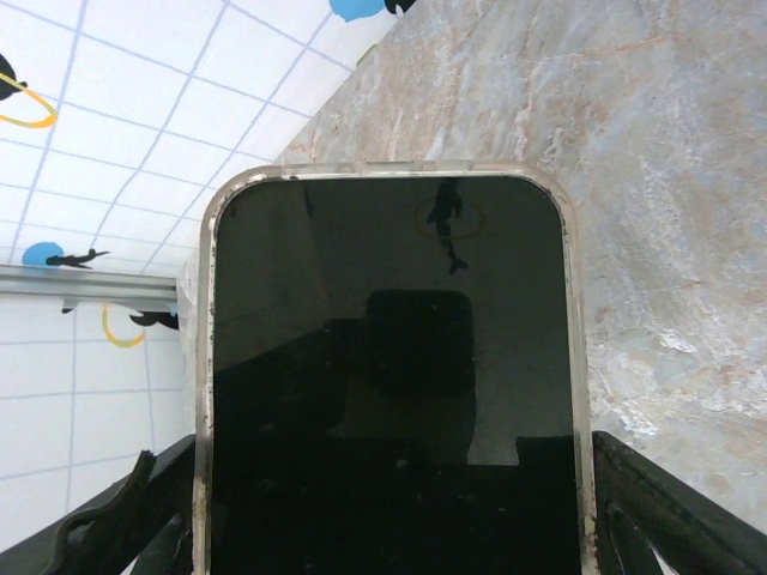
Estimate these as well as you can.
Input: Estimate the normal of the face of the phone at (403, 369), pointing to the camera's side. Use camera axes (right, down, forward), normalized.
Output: [-0.06, -0.11, -0.99]
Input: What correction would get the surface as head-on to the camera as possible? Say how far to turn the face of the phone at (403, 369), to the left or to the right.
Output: turn it to the right by 1°
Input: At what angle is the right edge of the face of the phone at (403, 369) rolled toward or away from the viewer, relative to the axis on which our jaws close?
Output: toward the viewer by 2°
